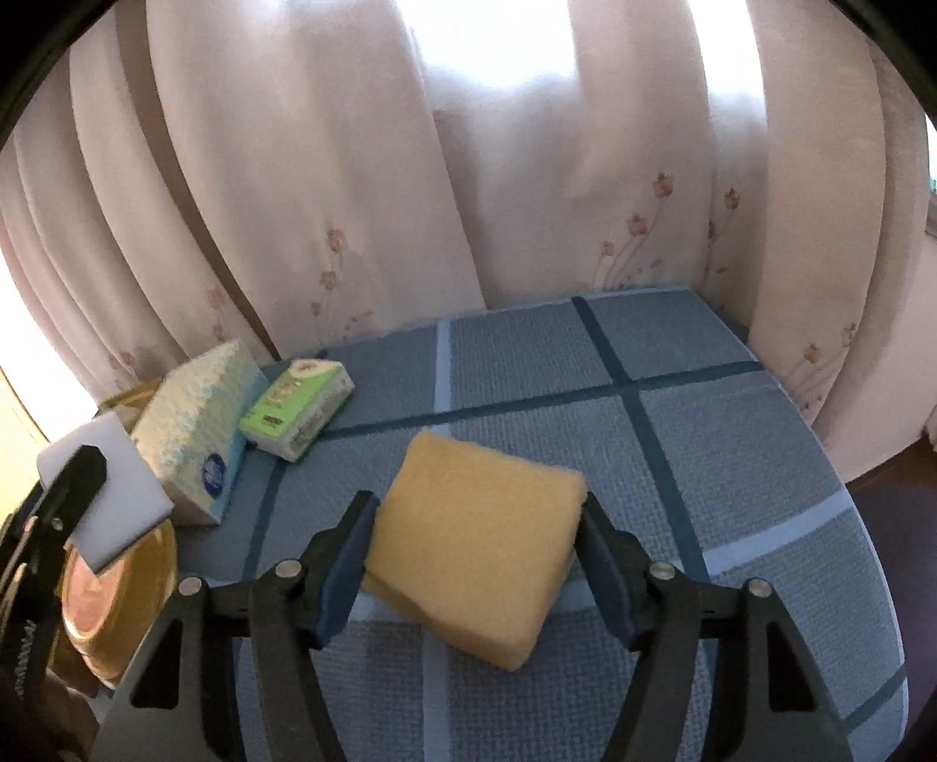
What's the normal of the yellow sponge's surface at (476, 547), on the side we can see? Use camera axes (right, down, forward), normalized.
(-0.22, -0.69, -0.69)
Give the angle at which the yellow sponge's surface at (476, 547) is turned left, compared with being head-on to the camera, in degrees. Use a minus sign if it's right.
12
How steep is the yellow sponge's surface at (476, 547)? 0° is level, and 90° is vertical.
5°.
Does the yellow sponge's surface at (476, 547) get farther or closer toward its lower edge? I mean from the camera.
Closer.
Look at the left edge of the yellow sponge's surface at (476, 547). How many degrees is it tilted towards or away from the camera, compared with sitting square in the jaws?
12° away.
